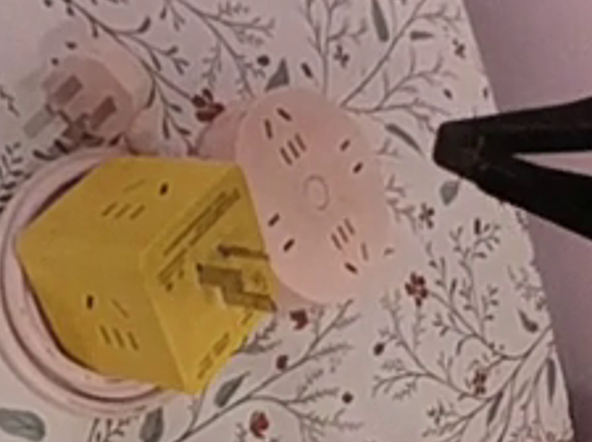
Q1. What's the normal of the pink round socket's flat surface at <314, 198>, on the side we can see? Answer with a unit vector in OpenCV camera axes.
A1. x=0.72, y=-0.18, z=-0.67

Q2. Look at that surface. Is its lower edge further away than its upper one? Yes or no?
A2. No

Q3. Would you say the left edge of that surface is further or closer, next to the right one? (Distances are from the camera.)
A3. Closer

